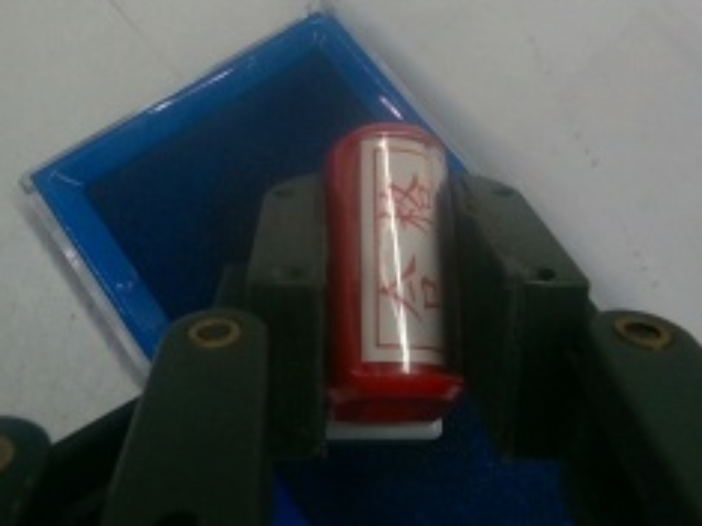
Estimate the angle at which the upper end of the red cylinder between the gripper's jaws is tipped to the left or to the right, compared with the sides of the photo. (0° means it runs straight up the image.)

to the left by 1 degree

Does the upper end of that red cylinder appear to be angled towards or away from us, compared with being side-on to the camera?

away from us

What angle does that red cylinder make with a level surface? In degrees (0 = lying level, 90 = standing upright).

0 degrees

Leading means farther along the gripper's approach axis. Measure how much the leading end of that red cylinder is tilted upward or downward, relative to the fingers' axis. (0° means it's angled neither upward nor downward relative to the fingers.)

upward by 51 degrees

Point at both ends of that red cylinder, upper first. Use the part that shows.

(386, 124) and (390, 423)

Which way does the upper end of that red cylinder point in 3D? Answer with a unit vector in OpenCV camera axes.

(0.01, -0.97, 0.26)

